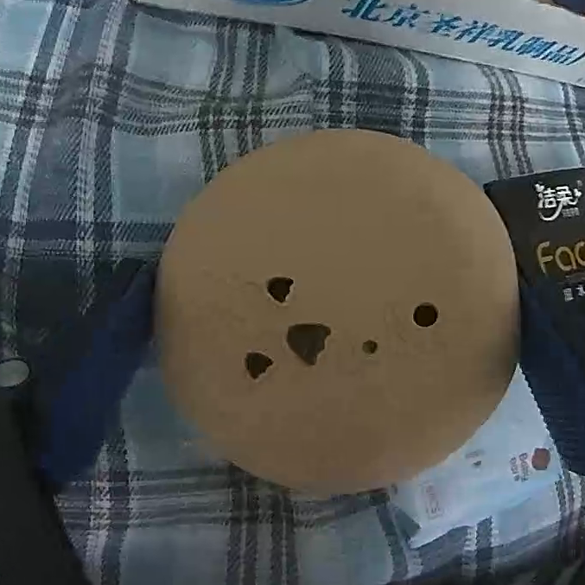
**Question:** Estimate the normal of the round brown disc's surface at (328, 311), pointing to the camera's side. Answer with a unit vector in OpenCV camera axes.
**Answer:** x=-0.11, y=-0.12, z=-0.99

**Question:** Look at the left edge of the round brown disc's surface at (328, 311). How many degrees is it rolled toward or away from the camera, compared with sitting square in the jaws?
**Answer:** 3 degrees away

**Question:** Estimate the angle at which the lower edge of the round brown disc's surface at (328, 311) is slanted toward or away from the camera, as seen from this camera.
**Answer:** 5 degrees toward

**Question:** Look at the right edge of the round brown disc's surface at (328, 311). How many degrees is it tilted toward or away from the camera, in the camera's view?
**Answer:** 2 degrees toward

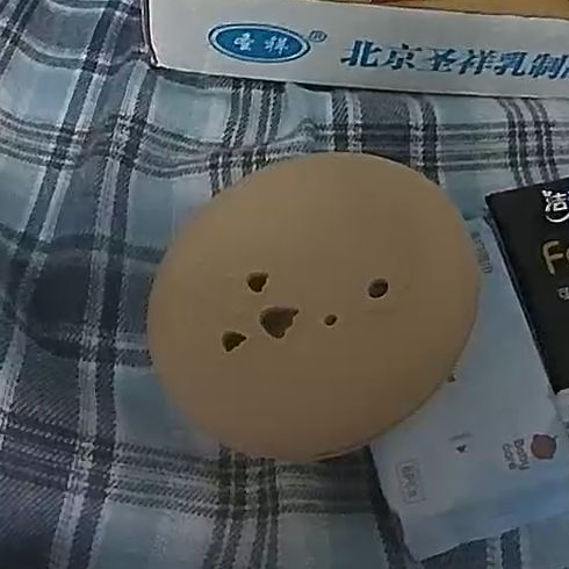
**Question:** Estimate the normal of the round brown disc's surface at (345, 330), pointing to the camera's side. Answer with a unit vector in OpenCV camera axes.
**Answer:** x=-0.27, y=-0.43, z=-0.86

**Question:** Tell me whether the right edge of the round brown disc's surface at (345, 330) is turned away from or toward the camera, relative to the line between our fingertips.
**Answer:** toward

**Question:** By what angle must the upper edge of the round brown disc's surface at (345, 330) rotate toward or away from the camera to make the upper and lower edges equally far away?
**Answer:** turn it 22 degrees toward the camera

